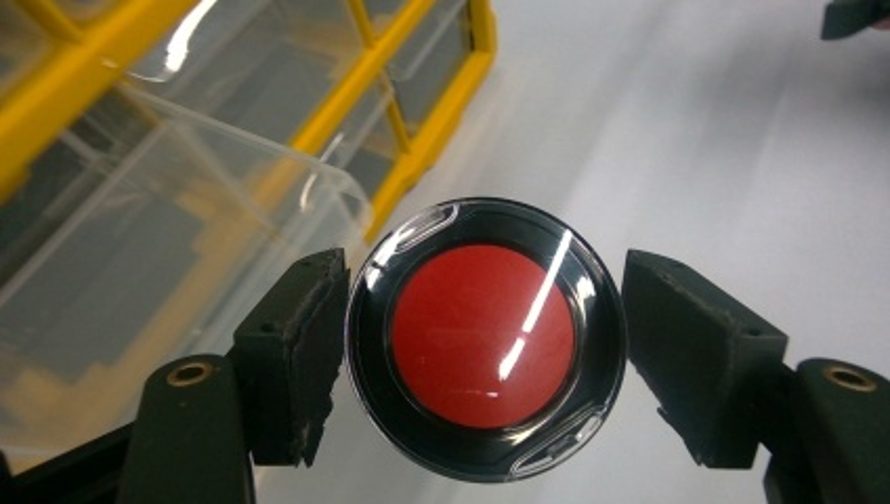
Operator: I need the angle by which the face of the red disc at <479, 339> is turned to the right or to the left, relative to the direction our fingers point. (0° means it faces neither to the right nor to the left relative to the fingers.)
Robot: Right by 1°.
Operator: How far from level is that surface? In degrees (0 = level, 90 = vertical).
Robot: 13°.
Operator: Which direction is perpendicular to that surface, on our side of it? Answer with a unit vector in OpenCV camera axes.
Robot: [0.01, -0.30, -0.95]
